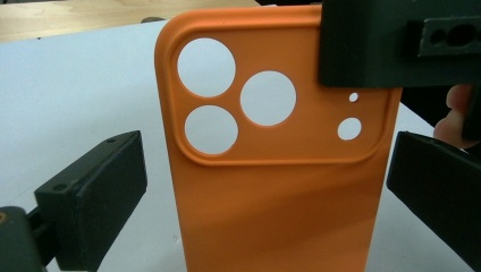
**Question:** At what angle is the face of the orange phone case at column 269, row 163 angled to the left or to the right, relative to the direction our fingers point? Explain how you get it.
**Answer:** Normal (right, down, forward): (-0.01, 0.39, -0.92)
Fingers: (0.00, -0.30, 0.95)
Result: 1° left

